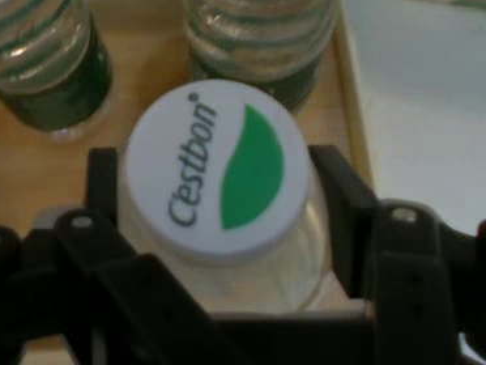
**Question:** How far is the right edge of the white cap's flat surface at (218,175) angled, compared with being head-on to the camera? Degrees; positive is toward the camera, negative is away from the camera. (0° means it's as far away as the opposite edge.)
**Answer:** 0

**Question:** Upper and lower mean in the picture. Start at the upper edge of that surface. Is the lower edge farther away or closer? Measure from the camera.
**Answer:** Closer.

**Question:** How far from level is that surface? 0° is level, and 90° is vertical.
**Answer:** 17°.

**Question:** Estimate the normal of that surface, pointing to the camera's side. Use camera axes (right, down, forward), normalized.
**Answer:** [0.02, -0.47, -0.88]

